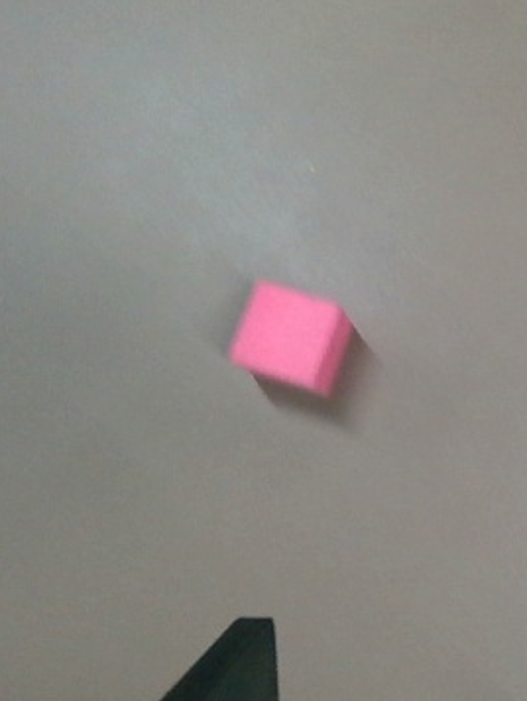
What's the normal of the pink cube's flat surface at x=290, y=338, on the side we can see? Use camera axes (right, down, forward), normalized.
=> [-0.24, -0.20, -0.95]
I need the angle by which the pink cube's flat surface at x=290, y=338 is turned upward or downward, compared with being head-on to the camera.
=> 13 degrees up
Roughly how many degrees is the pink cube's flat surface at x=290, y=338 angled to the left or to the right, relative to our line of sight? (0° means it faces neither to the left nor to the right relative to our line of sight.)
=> 13 degrees left
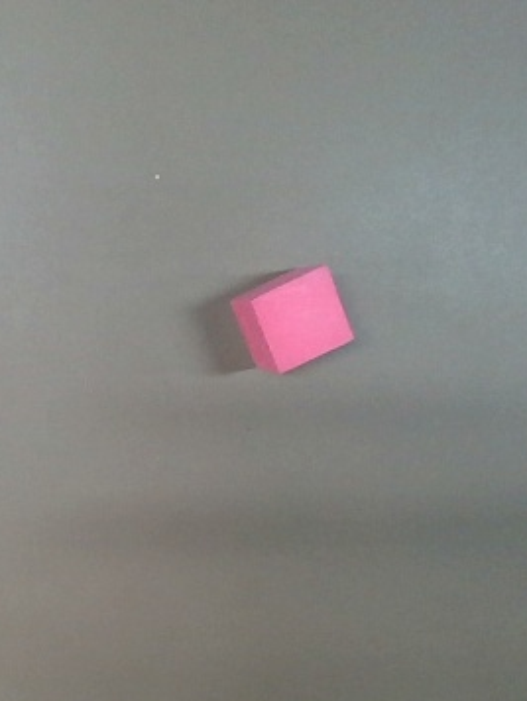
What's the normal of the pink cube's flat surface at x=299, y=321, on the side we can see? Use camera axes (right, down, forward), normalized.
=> [0.27, 0.03, -0.96]
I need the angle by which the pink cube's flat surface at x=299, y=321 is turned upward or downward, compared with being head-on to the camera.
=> 0 degrees
